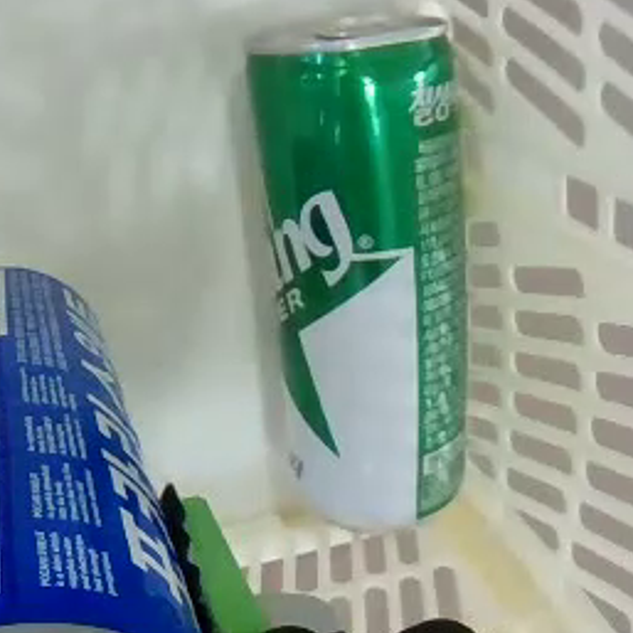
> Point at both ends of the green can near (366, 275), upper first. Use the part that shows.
(325, 25) and (386, 528)
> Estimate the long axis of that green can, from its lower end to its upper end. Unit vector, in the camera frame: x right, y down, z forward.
[-0.12, -0.92, -0.37]
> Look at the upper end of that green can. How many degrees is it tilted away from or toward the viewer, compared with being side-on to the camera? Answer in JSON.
{"direction": "toward", "degrees": 21}
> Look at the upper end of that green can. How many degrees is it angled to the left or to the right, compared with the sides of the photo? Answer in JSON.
{"direction": "left", "degrees": 7}
